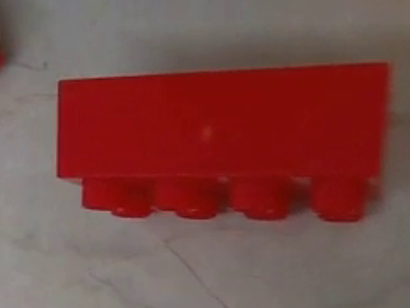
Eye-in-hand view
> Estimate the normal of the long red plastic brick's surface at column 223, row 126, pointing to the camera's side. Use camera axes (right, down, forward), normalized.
[-0.27, -0.20, -0.94]
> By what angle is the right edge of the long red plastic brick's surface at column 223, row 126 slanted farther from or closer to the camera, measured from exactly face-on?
15° closer to the camera.
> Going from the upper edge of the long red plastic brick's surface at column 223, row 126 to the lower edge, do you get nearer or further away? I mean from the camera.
Nearer.
